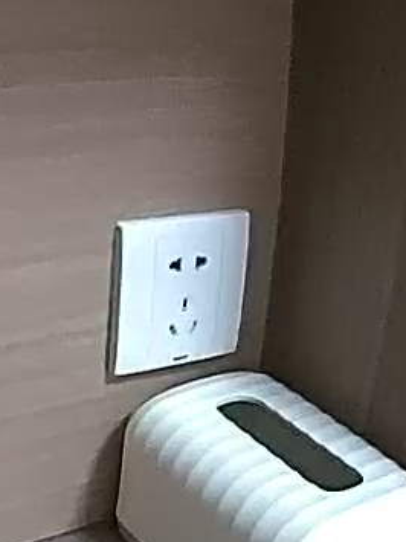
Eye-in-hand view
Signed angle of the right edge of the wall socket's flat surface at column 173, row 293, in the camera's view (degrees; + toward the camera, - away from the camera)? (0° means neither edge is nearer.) -37
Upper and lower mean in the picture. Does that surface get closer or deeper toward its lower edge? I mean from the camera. Deeper.
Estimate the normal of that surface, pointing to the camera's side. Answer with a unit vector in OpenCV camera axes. x=0.59, y=0.31, z=-0.75
